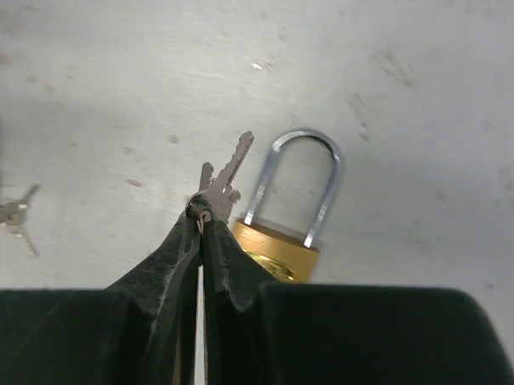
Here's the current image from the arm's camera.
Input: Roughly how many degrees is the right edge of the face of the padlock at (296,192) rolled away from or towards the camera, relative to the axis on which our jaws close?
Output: 15 degrees towards
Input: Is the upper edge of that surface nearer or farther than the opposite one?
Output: nearer
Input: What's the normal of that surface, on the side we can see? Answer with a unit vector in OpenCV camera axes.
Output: x=-0.13, y=0.17, z=-0.98
